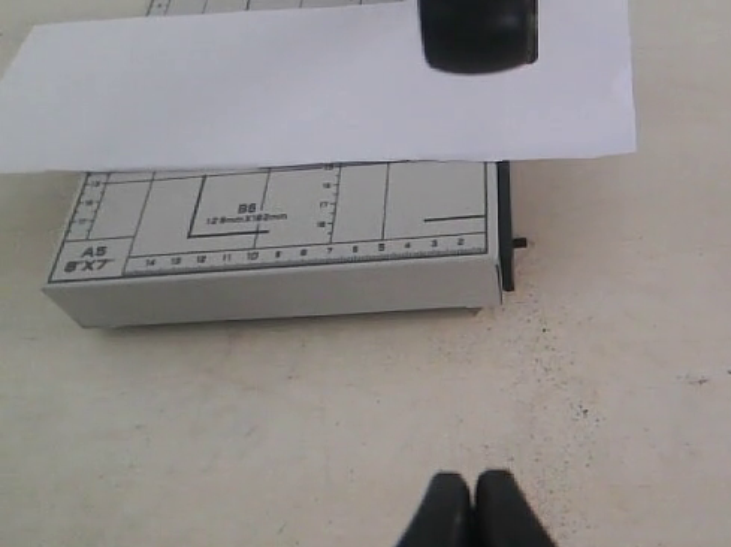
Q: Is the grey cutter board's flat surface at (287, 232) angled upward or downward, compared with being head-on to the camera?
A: Up.
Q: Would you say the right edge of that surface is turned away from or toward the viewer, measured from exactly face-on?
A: Toward.
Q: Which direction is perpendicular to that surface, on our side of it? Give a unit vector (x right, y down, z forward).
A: x=-0.25, y=-0.58, z=-0.77
